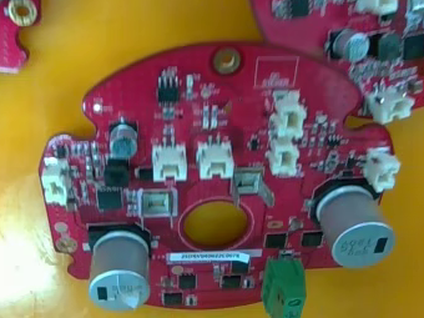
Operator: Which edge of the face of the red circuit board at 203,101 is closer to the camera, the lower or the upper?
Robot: Upper
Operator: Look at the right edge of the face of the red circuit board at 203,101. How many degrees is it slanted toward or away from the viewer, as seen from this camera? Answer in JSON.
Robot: {"direction": "away", "degrees": 7}
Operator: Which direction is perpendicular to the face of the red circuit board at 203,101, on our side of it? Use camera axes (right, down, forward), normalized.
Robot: (0.13, 0.57, -0.81)
